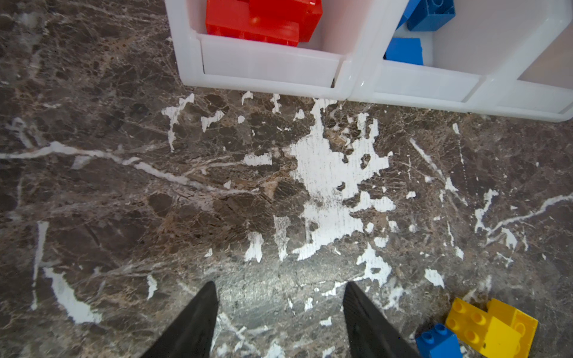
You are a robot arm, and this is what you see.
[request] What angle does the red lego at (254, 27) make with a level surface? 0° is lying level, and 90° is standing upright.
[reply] 2°.
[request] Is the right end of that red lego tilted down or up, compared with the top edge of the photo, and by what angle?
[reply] 8° down.
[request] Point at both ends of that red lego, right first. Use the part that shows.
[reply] (299, 34) and (205, 20)
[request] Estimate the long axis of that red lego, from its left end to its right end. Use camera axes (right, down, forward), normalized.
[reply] [0.98, 0.01, 0.21]
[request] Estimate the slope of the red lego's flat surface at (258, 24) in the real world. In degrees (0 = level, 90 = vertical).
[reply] 4°.
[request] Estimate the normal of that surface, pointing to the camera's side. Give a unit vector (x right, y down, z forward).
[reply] [0.22, 0.05, -0.97]
